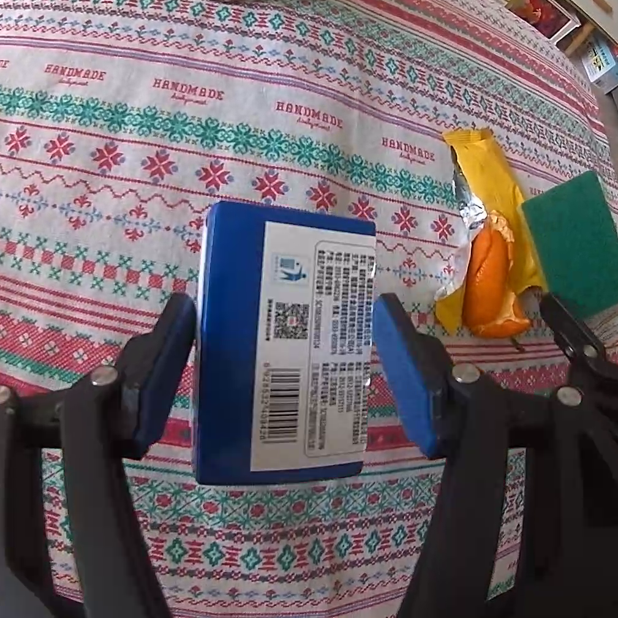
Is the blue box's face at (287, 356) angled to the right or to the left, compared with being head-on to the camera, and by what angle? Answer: to the right by 18°
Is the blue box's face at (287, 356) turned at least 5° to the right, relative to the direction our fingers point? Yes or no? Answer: yes
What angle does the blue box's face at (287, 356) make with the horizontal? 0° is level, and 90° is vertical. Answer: 3°
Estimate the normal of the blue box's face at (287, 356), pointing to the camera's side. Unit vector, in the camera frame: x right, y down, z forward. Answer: x=0.35, y=-0.02, z=-0.94
